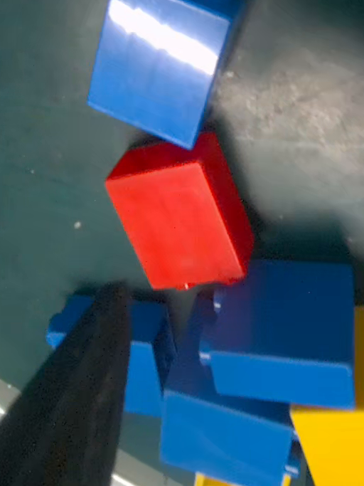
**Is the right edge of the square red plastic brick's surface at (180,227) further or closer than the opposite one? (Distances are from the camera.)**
closer

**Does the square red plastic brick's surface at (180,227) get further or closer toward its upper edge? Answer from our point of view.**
closer

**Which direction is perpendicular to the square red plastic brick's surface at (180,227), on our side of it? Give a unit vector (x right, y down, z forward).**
(-0.28, 0.64, -0.71)

